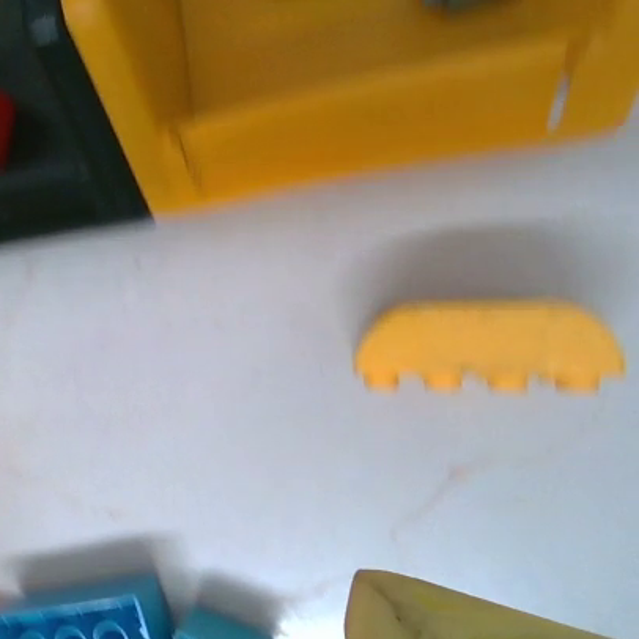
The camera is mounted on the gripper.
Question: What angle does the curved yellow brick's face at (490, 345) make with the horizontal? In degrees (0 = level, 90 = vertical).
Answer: 2°.

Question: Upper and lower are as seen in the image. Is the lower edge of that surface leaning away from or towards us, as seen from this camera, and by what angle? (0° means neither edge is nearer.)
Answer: 6° away.

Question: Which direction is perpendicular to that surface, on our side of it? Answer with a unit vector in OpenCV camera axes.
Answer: x=-0.05, y=0.06, z=-1.00

